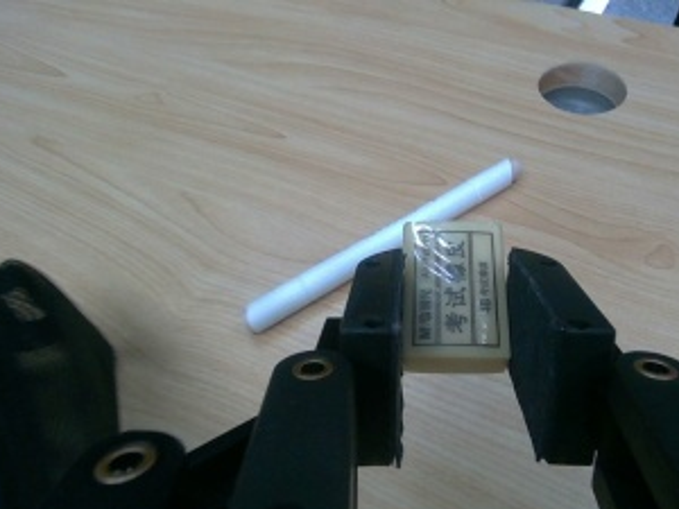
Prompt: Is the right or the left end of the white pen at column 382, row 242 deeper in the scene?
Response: The right end

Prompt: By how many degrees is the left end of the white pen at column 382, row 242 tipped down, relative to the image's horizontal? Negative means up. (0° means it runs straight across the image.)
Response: 30

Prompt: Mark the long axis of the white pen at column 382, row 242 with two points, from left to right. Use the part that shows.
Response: column 245, row 321 and column 518, row 164

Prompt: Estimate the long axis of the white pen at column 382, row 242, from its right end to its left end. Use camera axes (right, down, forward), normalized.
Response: [-0.85, 0.49, -0.19]

